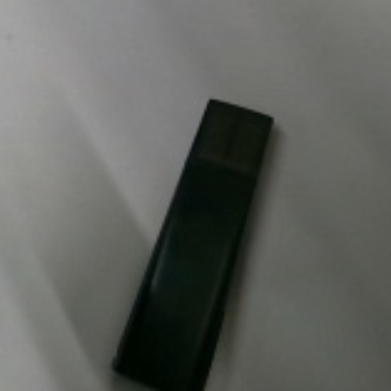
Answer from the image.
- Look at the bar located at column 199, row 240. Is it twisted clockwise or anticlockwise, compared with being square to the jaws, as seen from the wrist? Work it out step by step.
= Ends: upper column 237, row 106; lower column 157, row 390
Axis, lower to upper (right, down, forward): [0.28, -0.94, 0.22]
Fingers: [-0.07, -0.48, 0.87]
Result: clockwise
